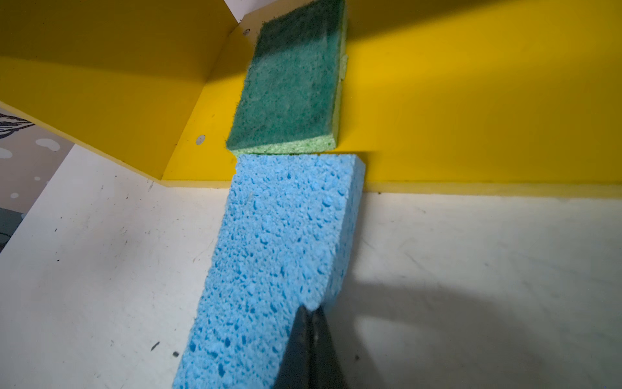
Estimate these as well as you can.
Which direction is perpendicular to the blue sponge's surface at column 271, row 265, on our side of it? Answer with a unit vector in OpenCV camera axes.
(-0.44, -0.30, -0.85)
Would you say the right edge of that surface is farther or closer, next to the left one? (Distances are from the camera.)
closer
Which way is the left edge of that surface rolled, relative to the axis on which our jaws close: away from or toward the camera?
away
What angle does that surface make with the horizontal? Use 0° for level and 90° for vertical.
6 deg
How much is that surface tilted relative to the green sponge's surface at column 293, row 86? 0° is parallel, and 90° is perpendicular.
6 deg
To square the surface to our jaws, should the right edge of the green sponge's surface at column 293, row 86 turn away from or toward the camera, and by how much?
turn it away from the camera by 23 deg
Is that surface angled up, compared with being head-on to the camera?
yes
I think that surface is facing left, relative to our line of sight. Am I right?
yes
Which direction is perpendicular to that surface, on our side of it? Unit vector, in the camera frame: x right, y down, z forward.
(-0.38, -0.38, -0.84)
